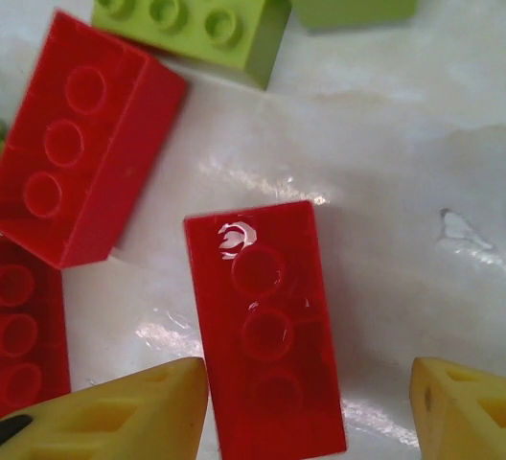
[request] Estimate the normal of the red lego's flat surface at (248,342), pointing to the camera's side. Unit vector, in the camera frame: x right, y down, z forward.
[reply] [-0.09, -0.05, -0.99]
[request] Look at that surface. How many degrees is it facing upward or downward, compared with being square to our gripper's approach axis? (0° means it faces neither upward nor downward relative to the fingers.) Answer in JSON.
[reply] {"direction": "up", "degrees": 28}
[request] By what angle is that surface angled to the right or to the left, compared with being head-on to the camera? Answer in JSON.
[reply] {"direction": "left", "degrees": 6}
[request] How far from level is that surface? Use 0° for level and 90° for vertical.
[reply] 15°
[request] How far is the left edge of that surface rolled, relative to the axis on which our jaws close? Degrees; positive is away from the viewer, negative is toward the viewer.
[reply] -3
